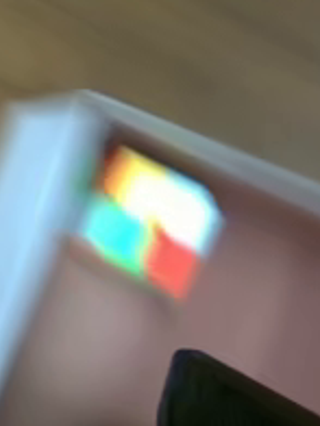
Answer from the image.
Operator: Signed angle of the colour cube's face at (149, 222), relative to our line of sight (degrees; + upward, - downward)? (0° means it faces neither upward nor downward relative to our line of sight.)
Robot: -6
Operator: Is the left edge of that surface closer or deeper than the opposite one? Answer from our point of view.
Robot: closer
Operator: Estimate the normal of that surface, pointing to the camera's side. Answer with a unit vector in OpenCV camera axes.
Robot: (0.48, 0.08, -0.87)
